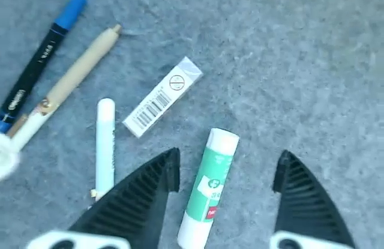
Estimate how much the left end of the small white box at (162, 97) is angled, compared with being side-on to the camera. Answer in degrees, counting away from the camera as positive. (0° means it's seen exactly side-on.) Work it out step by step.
Ends: left (129, 130); right (195, 64)
Axis, right to left (right, down, forward): (-0.71, 0.70, 0.11)
Result: 6
